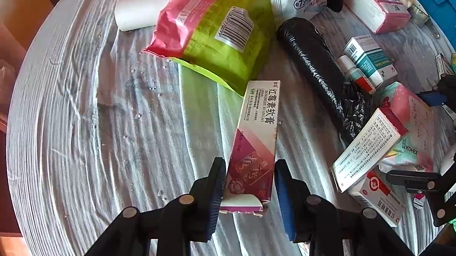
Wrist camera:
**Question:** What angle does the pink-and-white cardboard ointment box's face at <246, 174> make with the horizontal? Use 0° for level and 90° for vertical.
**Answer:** 22°

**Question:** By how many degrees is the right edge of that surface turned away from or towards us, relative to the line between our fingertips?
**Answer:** 10° towards us

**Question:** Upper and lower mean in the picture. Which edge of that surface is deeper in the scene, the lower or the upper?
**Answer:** the upper edge

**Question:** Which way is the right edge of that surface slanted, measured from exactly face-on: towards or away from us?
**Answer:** towards us

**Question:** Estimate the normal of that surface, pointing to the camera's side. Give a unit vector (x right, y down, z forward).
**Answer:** (-0.24, -0.55, -0.80)

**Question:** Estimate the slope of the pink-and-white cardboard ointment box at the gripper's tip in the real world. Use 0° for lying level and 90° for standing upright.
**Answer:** 13°

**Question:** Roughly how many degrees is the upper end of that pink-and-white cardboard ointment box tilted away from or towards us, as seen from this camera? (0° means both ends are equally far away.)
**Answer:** 29° away from us

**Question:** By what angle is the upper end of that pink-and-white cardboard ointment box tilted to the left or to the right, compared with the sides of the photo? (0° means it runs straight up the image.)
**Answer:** 9° to the right

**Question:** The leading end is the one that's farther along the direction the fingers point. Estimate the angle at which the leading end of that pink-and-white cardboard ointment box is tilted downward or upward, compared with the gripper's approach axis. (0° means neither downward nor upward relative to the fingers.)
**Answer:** 40° upward

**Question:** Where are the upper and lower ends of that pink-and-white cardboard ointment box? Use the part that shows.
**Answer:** <264, 78> and <243, 216>

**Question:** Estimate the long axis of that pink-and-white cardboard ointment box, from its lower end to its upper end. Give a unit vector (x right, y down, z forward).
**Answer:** (0.20, -0.85, 0.49)

